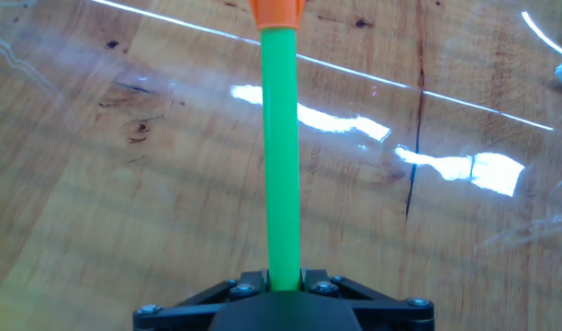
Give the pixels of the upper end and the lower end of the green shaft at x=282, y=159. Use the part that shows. x=278, y=28 and x=286, y=290
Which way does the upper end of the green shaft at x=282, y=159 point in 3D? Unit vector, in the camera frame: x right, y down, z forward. x=-0.03, y=-0.99, z=-0.10
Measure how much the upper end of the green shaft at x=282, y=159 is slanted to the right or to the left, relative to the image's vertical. left by 2 degrees
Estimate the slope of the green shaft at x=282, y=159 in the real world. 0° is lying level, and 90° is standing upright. 27 degrees
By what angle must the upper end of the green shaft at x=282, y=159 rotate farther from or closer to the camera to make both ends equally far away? turn it farther from the camera by 6 degrees
